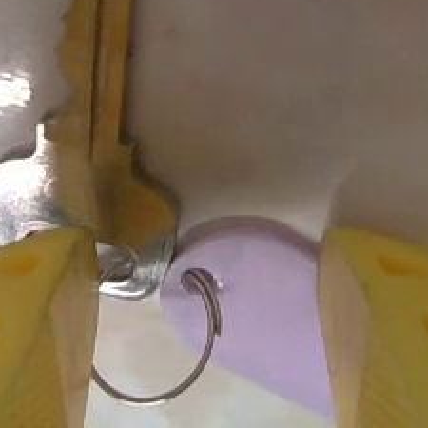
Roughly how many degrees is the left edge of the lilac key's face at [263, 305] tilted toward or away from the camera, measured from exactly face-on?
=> 6° away from the camera
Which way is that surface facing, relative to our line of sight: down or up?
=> Down
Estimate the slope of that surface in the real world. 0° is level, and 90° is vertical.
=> 1°
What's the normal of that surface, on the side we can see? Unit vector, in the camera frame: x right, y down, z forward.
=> [-0.12, 0.65, -0.75]
